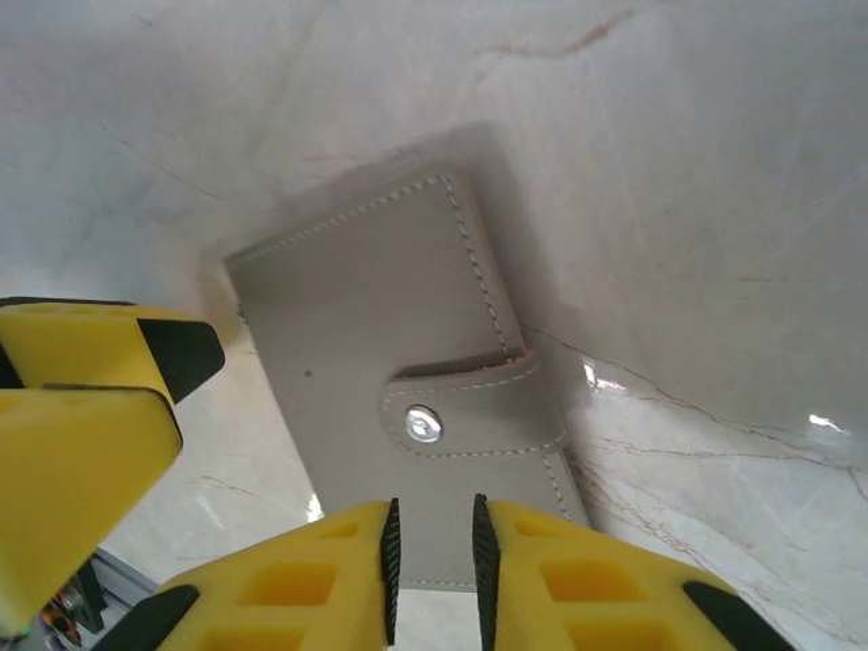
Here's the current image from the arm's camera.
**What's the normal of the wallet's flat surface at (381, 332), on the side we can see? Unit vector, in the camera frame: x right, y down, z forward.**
[-0.49, 0.31, -0.81]

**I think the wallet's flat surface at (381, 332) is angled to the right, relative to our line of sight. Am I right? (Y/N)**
N

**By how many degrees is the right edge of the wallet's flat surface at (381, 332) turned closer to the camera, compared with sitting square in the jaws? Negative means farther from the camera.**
30

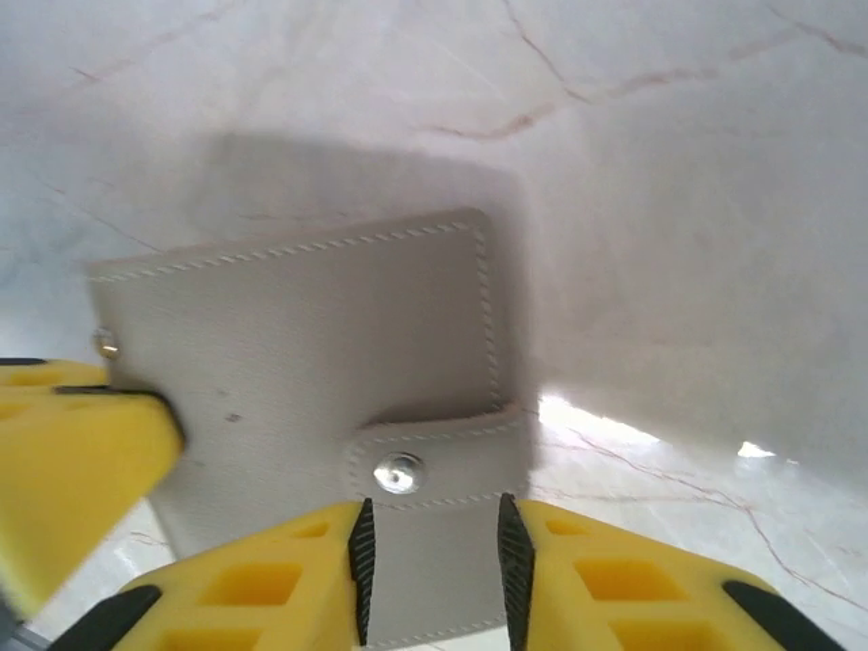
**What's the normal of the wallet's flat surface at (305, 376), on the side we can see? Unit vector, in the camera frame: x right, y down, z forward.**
[0.05, 0.25, -0.97]

